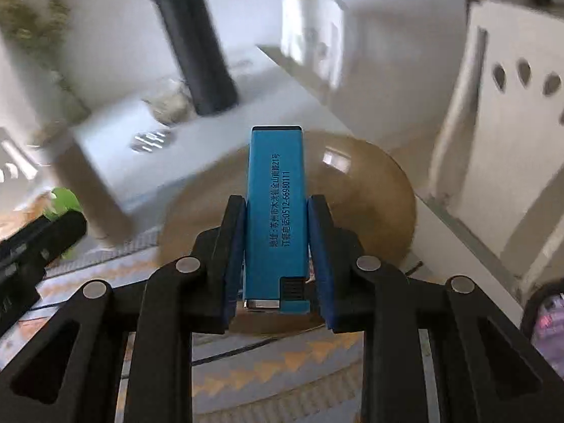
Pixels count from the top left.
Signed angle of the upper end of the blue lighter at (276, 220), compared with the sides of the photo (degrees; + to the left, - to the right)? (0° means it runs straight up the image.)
-1
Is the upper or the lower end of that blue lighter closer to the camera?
The lower end.
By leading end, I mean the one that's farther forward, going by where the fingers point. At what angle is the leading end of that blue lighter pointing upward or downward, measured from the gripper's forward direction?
44° upward.
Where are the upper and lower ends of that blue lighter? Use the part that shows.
(277, 125) and (274, 314)
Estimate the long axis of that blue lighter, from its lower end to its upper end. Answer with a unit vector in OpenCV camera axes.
(0.01, -0.96, 0.26)
